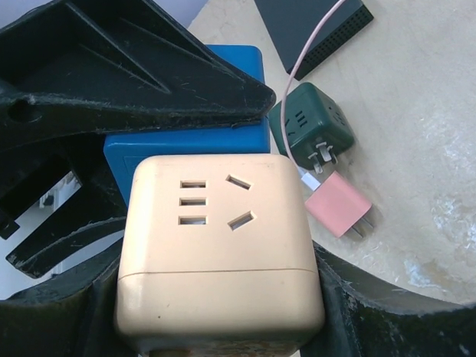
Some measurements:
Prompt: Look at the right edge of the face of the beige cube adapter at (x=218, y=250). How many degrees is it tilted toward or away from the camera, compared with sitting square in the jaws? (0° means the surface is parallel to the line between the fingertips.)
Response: away by 2 deg

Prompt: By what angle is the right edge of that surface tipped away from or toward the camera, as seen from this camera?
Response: away by 1 deg

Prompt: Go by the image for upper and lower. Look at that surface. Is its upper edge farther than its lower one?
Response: yes

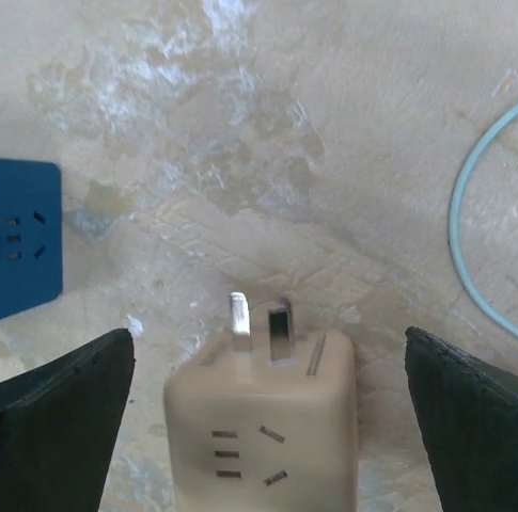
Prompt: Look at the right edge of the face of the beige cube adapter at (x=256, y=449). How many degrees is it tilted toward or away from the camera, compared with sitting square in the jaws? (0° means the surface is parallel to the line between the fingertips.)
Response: toward by 11 deg

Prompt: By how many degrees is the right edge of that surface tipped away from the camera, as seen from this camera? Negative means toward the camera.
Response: -15

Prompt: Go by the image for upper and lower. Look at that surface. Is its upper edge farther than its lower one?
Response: no

